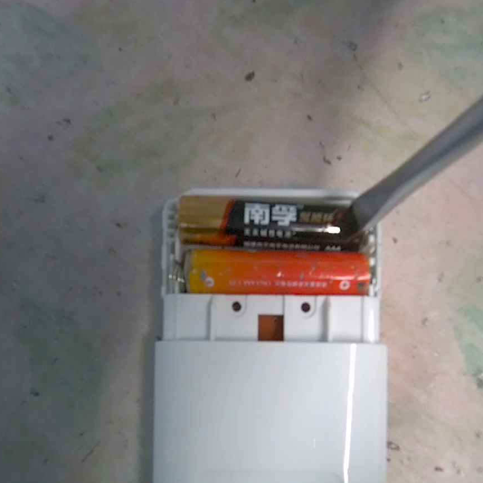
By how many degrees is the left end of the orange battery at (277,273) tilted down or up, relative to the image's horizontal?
1° up
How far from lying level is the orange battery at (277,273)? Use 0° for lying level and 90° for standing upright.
0°
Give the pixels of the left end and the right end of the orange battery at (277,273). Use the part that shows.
(184,272) and (371,274)
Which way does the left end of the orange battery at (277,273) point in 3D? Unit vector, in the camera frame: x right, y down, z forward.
(-1.00, 0.00, 0.07)
